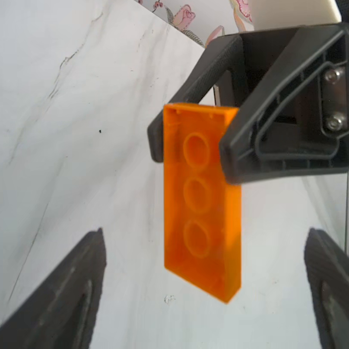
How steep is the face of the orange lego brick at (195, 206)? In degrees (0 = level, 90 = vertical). 70°
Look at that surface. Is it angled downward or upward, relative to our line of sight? down
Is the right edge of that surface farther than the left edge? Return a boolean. false
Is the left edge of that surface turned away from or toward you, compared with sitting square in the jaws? away
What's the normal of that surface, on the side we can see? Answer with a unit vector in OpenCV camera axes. x=-0.59, y=0.14, z=-0.80
